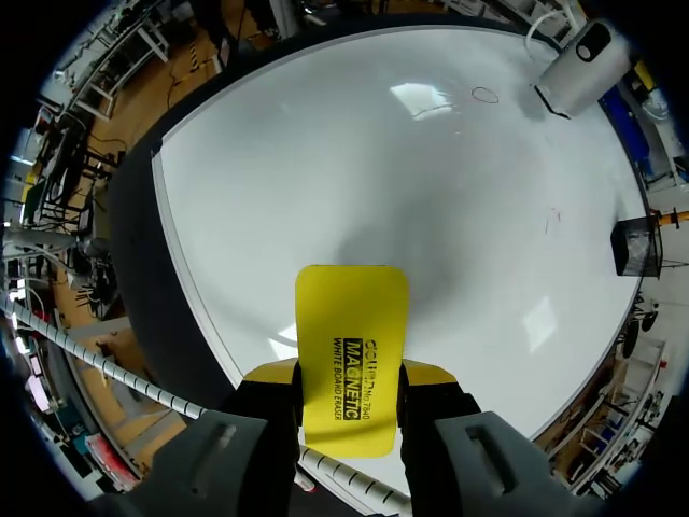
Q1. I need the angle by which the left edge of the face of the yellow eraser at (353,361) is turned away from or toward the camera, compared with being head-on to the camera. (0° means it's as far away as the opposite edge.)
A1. 2 deg toward the camera.

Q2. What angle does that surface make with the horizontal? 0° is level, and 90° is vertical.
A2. 3 deg.

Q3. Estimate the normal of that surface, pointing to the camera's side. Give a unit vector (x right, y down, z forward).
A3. x=0.00, y=-0.09, z=-1.00

